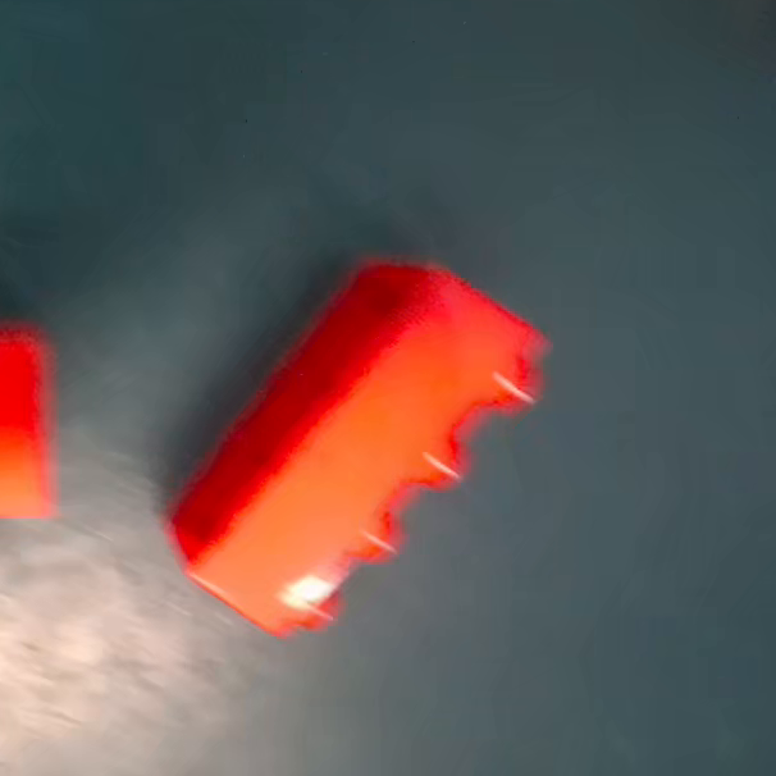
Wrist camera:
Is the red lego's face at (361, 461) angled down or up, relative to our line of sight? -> down
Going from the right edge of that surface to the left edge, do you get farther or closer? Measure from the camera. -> closer
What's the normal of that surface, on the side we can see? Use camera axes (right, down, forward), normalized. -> x=0.33, y=0.16, z=-0.93
